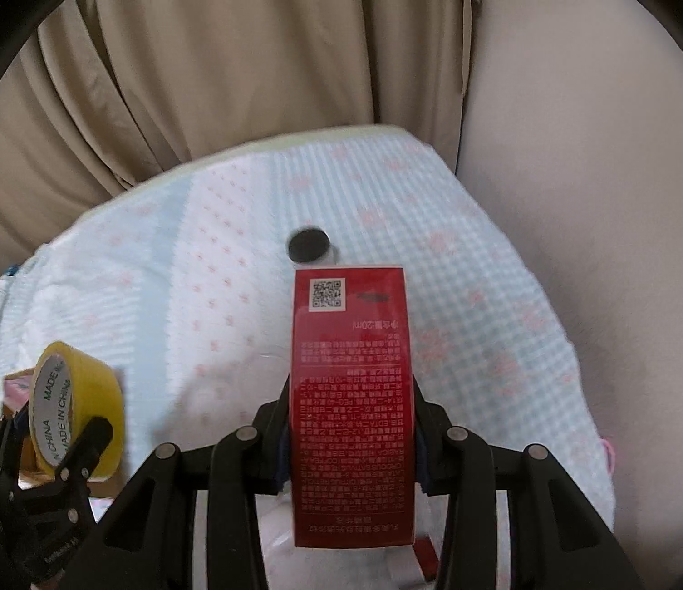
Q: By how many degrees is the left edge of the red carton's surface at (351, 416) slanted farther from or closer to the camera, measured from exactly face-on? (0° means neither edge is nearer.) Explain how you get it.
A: Normal (right, down, forward): x=-0.04, y=-0.39, z=-0.92
Result: 1 degree farther from the camera
